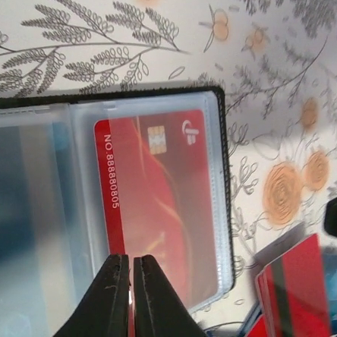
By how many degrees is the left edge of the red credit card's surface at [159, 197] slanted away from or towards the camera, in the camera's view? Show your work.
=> Normal (right, down, forward): (0.63, 0.07, -0.77)
Result: Towards by 38°
